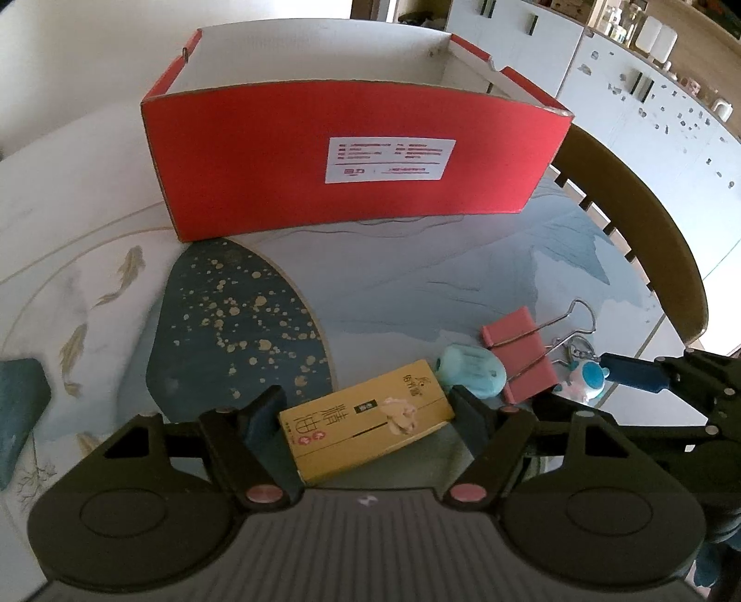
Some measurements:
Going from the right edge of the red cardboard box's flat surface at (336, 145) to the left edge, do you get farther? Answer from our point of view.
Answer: No.
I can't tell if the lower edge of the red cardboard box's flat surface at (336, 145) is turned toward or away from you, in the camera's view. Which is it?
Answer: Away from me.
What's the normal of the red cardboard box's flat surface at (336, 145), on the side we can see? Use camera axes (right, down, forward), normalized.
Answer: [0.25, 0.86, -0.45]
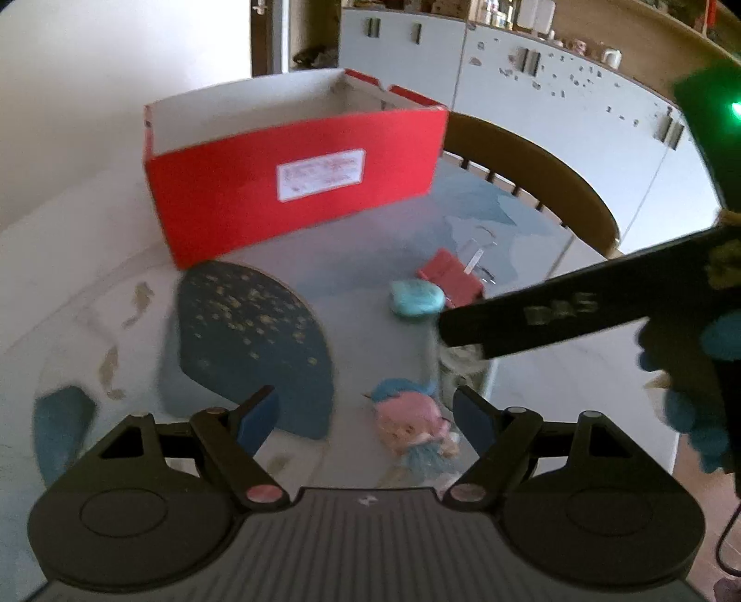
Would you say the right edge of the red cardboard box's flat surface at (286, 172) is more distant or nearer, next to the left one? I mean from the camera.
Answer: More distant.
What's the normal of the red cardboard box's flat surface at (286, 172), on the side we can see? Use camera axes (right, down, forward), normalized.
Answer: [0.52, 0.71, -0.47]
